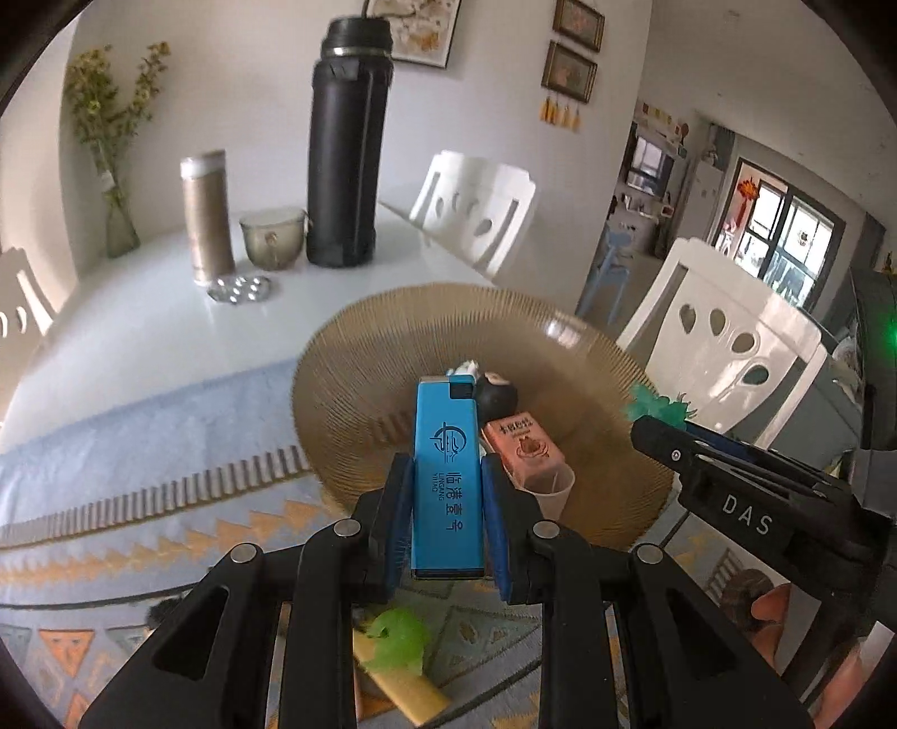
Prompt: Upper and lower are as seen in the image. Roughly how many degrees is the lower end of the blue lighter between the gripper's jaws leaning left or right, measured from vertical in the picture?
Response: 0°

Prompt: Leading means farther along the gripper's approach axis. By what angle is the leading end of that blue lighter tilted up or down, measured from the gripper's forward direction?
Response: 34° up

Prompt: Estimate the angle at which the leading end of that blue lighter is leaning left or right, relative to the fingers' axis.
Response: 0°

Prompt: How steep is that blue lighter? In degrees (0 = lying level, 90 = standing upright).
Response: 9°

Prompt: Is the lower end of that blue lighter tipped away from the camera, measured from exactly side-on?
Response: no

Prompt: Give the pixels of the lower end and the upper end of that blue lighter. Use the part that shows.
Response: column 449, row 579 and column 448, row 374

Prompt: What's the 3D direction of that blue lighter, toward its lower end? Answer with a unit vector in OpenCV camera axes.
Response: (0.01, 0.74, -0.67)

